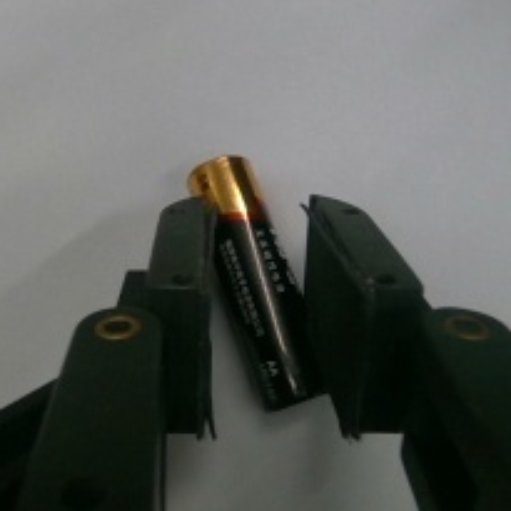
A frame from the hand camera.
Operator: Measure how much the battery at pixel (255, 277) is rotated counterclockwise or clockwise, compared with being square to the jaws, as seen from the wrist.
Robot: 17° counterclockwise
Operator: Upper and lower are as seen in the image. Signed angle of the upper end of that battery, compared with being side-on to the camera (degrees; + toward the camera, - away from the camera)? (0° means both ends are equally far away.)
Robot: -12
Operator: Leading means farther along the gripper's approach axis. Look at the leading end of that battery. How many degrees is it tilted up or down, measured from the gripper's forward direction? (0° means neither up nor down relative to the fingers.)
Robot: 52° up
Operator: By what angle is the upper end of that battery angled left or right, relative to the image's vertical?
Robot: 16° left
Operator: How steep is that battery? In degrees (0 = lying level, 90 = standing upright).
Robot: 3°
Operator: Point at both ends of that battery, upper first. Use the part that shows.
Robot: (222, 156) and (291, 405)
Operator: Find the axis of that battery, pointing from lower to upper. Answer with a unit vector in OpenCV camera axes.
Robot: (-0.26, -0.94, 0.23)
